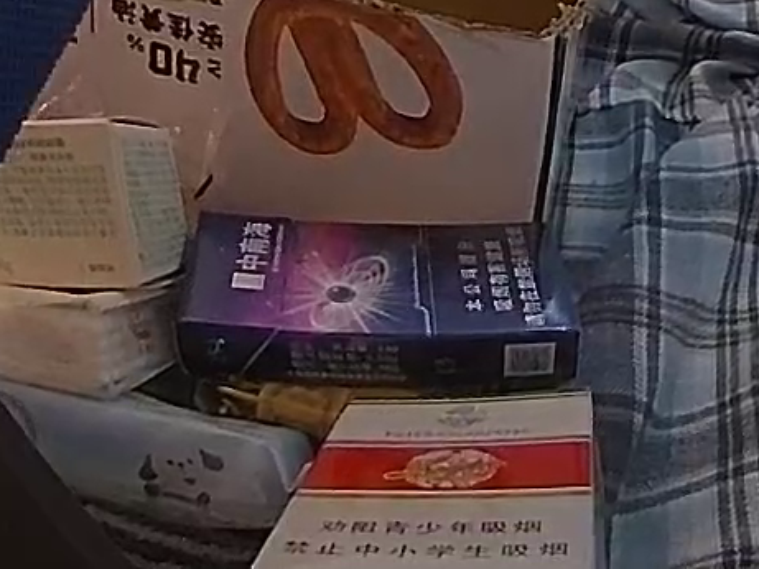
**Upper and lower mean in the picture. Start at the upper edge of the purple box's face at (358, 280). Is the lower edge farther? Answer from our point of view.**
no

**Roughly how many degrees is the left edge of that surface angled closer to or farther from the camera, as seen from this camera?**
closer by 1 deg

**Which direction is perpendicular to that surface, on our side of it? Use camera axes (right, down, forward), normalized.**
(0.02, -0.74, -0.67)

